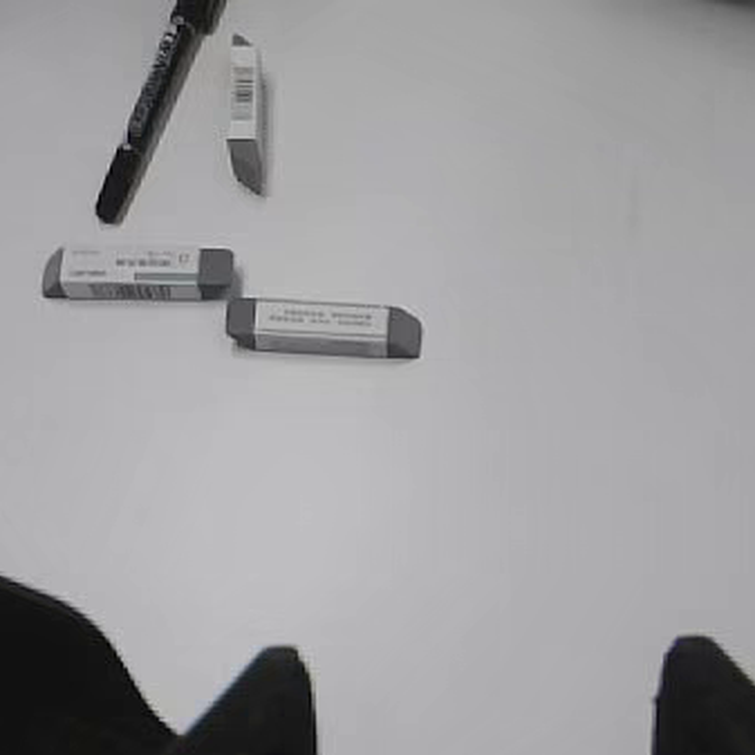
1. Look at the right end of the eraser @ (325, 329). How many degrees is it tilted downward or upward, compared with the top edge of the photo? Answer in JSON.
{"direction": "down", "degrees": 4}
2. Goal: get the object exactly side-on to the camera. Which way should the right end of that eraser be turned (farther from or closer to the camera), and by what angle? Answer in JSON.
{"turn": "farther", "degrees": 6}
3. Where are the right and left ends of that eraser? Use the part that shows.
(421, 336) and (226, 323)
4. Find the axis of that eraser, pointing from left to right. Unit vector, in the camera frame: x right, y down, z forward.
x=1.00, y=0.06, z=-0.05
